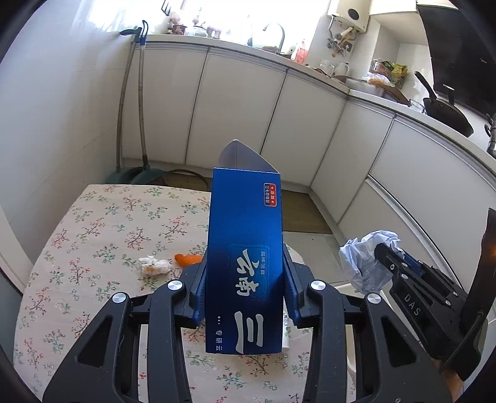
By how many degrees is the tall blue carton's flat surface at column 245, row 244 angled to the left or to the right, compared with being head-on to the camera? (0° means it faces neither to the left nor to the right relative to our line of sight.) right by 7 degrees
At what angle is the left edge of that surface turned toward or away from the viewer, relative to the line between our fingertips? toward by 6 degrees
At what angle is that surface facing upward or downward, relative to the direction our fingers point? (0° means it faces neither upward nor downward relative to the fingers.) up by 33 degrees
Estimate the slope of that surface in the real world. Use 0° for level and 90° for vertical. 35 degrees
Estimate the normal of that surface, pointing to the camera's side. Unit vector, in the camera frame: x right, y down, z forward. [0.13, -0.30, -0.95]
